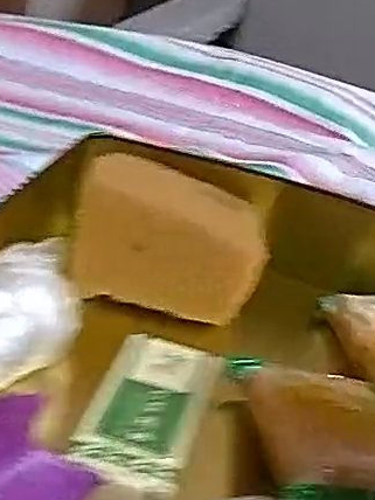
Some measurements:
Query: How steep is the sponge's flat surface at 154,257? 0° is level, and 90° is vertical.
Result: 79 deg.
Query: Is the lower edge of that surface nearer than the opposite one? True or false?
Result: False.
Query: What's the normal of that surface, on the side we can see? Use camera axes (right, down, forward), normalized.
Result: (-0.04, 0.35, -0.93)
